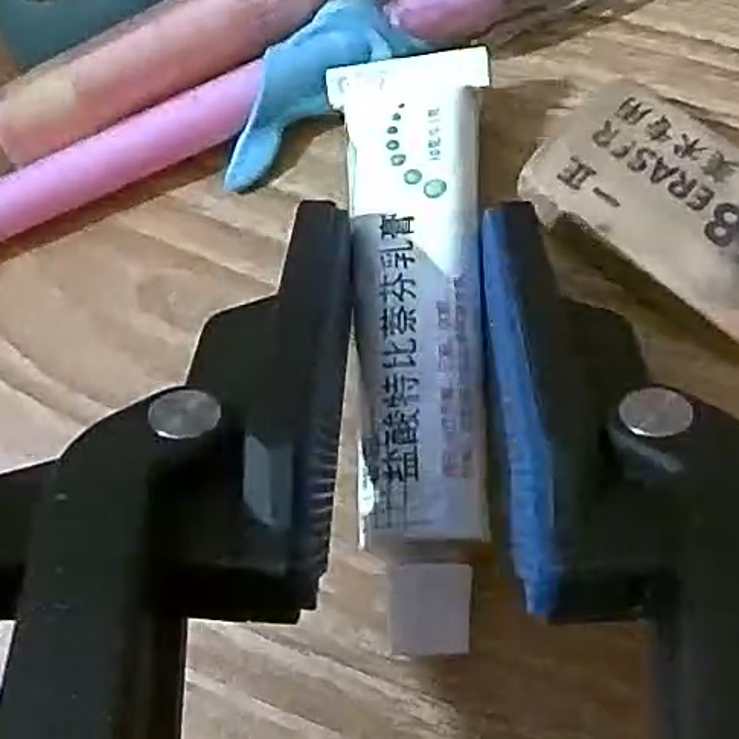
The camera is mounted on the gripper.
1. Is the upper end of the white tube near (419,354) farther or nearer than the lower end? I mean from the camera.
farther
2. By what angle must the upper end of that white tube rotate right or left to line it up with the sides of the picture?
turn it 2° right
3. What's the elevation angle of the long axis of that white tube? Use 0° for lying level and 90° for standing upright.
6°
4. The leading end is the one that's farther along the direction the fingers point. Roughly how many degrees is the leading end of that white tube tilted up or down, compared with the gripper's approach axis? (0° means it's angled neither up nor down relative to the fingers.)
41° up
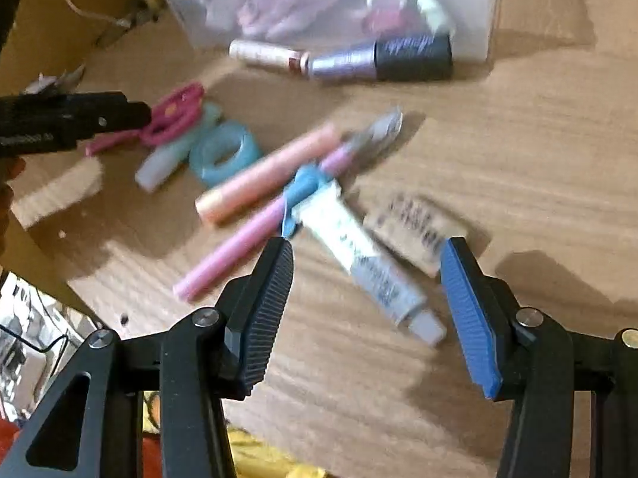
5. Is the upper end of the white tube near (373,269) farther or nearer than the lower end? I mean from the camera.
farther
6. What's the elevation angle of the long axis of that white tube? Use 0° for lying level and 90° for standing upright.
4°
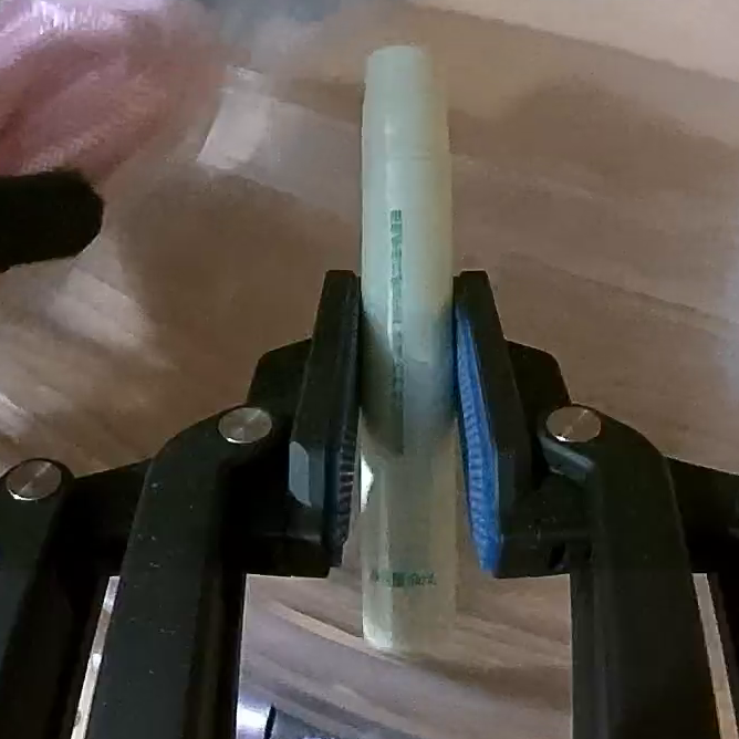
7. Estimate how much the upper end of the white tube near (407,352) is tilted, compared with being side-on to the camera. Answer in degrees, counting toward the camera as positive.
-3
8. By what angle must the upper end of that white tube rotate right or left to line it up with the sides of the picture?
0°
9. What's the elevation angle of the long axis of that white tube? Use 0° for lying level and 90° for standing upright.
18°
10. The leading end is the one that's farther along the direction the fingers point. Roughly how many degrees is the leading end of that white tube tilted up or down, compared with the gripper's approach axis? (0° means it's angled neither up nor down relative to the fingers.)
53° up
